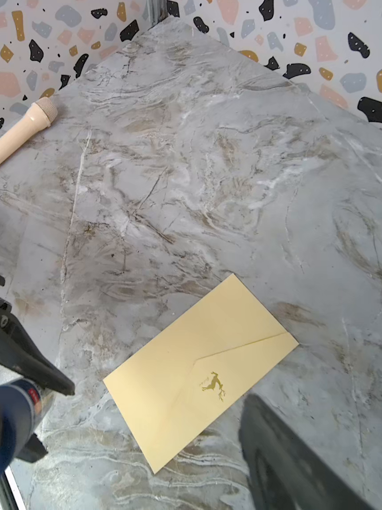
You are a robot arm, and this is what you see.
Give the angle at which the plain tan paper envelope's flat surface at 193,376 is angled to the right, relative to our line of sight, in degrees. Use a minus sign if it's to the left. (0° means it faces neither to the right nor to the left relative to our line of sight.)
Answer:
2
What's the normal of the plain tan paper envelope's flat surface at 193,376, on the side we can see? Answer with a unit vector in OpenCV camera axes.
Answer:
x=0.03, y=-0.43, z=-0.90
